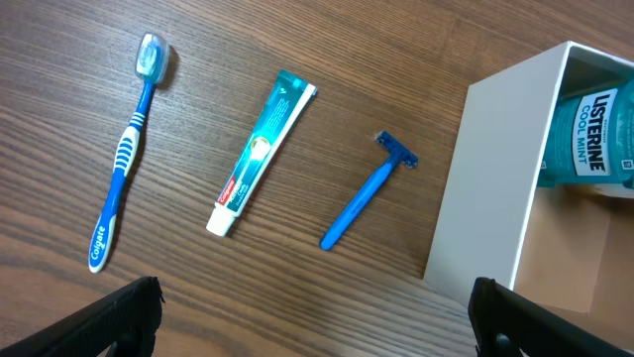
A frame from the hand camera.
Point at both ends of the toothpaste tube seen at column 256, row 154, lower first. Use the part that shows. column 213, row 233 and column 299, row 77
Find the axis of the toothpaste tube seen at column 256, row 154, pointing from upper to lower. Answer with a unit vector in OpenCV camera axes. [-0.46, 0.88, -0.13]
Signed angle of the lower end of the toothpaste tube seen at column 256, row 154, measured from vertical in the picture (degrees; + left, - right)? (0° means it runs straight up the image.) 29
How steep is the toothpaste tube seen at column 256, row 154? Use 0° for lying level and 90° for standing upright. 3°
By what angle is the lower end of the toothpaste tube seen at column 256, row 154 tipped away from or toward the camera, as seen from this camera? 6° toward the camera
